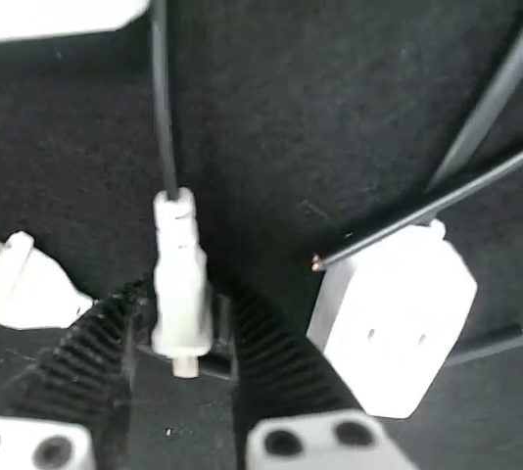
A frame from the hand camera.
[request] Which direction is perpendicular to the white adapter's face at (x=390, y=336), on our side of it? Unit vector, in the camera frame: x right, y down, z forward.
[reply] x=0.03, y=0.53, z=-0.85
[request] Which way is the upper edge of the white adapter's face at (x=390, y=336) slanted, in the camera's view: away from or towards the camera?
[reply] towards
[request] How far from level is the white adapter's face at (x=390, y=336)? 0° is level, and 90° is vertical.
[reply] 4°
